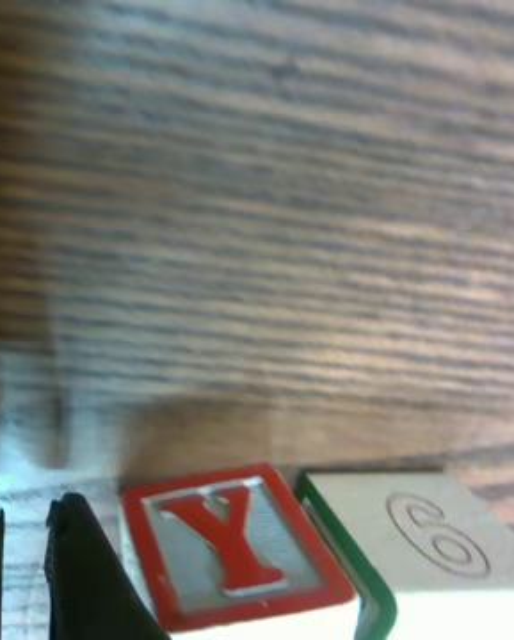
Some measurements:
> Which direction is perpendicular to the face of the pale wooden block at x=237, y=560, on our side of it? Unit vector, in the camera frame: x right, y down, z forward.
[0.05, -0.86, -0.50]
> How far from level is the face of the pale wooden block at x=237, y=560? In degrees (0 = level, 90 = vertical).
90°
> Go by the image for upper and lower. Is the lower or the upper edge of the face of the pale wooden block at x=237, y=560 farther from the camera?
upper
